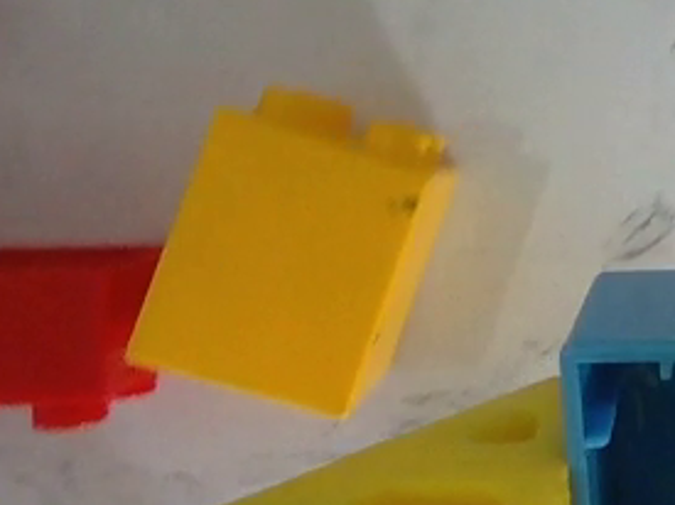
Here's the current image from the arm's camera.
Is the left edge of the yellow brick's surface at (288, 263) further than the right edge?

yep

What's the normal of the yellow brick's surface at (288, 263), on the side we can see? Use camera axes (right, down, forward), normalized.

x=-0.25, y=0.09, z=-0.96

